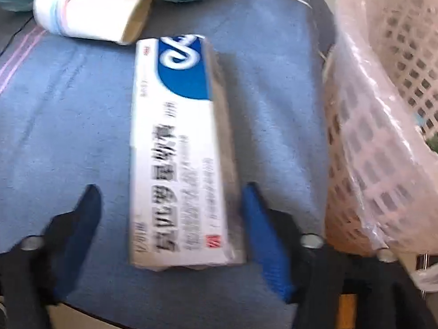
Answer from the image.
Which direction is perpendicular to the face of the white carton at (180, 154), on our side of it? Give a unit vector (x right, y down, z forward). [0.01, -0.39, -0.92]
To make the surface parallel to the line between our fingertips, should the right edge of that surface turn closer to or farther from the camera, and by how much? turn it farther from the camera by 8 deg
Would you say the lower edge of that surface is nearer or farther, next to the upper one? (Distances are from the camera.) nearer
